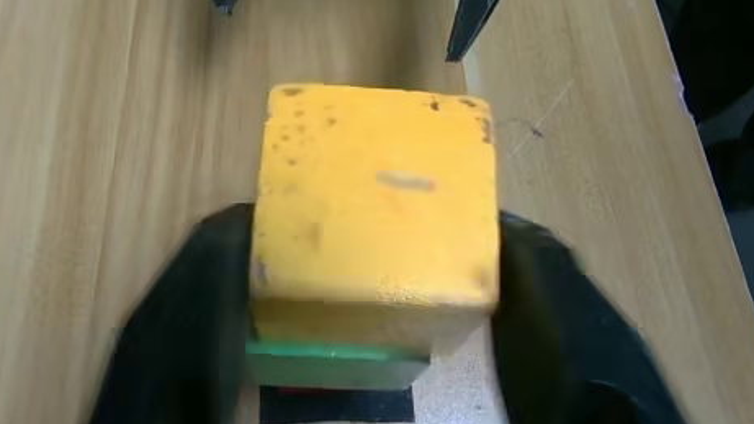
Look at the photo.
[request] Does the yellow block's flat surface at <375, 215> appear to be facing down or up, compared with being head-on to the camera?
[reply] up
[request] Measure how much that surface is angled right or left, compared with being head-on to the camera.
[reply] 6 degrees right
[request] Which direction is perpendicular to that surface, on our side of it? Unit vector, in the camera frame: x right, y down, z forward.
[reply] (0.09, -0.43, -0.90)
